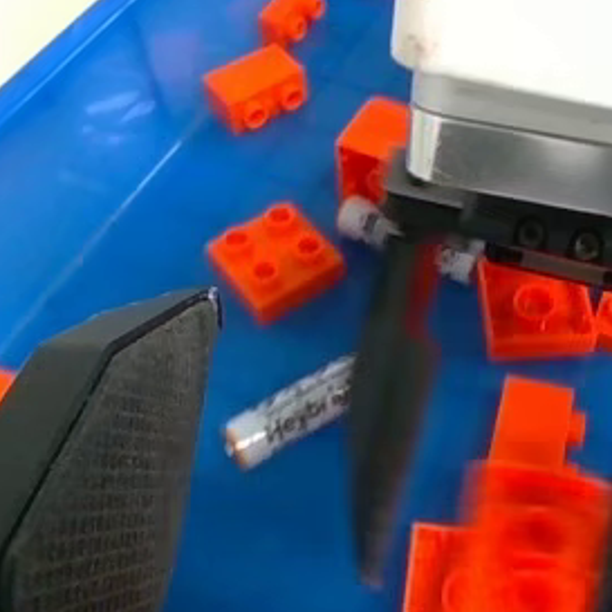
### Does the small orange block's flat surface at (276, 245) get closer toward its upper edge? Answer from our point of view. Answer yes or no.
No.

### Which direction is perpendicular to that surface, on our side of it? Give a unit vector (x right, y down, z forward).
(-0.13, -0.55, -0.82)

